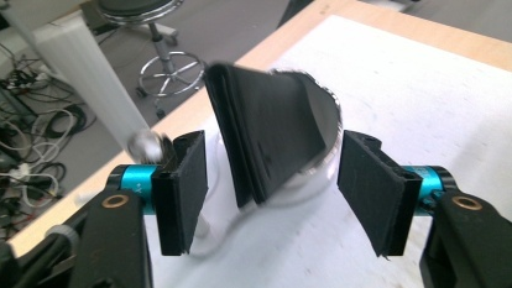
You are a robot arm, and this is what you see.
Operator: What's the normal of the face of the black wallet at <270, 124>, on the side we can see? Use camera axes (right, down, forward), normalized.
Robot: x=0.88, y=-0.23, z=-0.43
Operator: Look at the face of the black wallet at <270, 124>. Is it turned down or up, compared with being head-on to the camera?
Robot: up
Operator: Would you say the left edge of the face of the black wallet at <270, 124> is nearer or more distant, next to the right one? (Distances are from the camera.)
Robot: nearer
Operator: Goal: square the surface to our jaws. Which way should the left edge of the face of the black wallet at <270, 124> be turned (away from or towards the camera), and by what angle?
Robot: turn it away from the camera by 60°
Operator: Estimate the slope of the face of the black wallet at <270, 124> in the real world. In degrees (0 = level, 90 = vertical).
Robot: 66°
